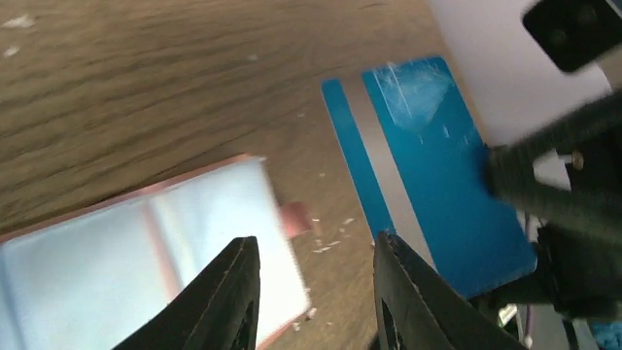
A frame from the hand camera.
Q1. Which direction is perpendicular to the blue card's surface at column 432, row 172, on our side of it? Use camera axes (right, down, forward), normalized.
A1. (0.13, -0.21, -0.97)

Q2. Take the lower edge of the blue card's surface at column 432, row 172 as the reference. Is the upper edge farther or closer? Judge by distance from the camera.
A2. Farther.

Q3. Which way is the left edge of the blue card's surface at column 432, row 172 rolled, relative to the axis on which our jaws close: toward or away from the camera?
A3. Toward.

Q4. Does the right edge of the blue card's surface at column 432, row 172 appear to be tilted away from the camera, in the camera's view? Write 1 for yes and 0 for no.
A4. 1

